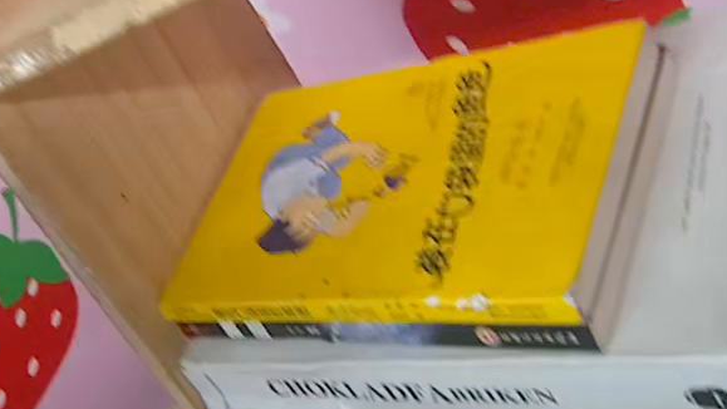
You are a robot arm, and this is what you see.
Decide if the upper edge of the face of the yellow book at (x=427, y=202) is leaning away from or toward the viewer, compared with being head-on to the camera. Away from the viewer
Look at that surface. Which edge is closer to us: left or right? The right edge
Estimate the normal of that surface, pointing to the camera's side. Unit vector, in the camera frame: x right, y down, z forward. x=-0.49, y=-0.69, z=-0.54
